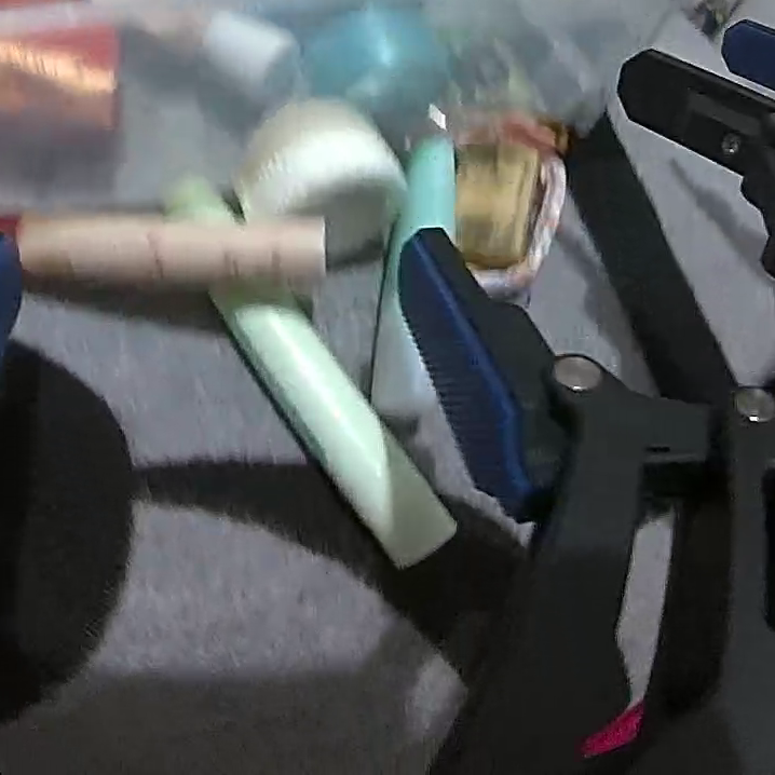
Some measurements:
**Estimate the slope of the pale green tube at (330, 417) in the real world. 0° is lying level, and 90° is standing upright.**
1°.

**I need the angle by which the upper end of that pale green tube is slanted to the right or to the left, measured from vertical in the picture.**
35° to the left.

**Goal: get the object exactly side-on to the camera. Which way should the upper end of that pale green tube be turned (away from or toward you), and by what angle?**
Turn it 6° toward me.

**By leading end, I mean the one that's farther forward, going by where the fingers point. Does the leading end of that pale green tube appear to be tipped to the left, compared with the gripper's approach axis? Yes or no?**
Yes.

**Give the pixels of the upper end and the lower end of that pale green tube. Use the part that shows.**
(233, 276) and (430, 553)

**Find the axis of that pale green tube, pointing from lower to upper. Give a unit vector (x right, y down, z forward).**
[-0.59, -0.80, 0.08]

